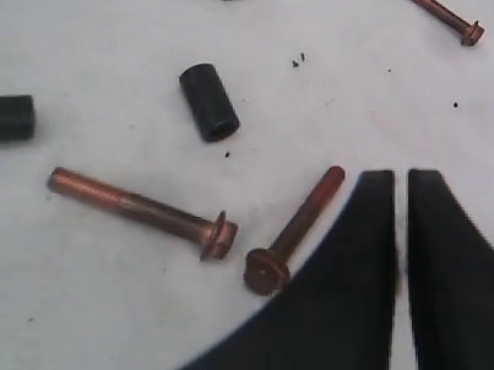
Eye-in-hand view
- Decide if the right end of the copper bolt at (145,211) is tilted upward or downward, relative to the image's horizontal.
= down
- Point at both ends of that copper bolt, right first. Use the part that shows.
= (232,242) and (50,176)
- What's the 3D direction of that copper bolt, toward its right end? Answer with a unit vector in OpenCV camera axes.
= [0.92, 0.38, 0.08]
